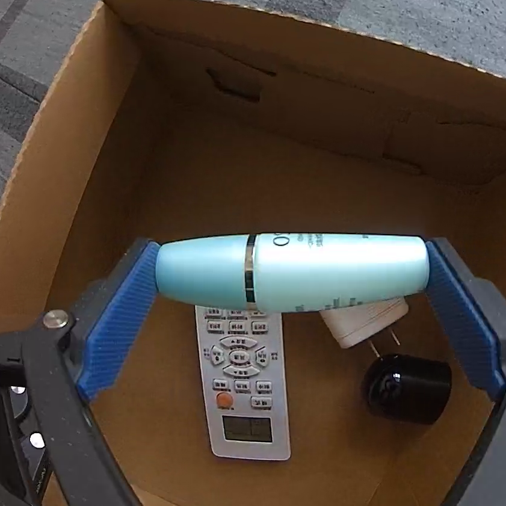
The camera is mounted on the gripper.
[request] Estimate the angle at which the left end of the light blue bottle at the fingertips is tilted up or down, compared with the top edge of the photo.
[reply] 2° down
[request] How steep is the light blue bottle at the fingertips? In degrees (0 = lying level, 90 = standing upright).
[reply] 3°
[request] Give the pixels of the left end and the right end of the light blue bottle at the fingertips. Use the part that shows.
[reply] (156, 273) and (428, 263)
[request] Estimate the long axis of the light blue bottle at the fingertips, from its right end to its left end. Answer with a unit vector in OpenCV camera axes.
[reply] (-0.99, 0.02, 0.12)
